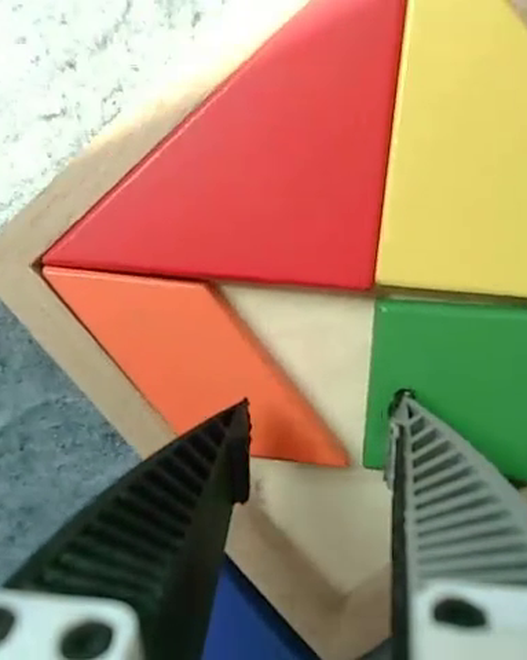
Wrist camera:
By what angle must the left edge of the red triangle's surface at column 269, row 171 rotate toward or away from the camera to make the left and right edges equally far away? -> turn it 6 degrees toward the camera
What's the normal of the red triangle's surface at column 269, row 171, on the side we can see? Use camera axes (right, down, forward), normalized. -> x=-0.12, y=0.16, z=-0.98
